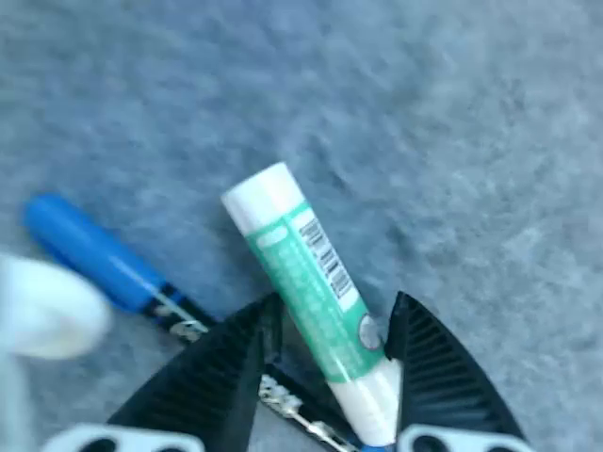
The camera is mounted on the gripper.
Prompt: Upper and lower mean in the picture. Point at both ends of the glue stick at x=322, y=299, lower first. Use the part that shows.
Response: x=395, y=441 and x=257, y=173

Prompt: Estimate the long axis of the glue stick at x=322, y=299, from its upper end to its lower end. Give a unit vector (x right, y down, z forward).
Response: x=0.45, y=0.89, z=0.06

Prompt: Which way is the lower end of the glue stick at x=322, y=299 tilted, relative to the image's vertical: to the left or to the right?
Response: Right.

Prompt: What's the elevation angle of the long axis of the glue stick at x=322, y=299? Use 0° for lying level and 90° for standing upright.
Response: 2 degrees.

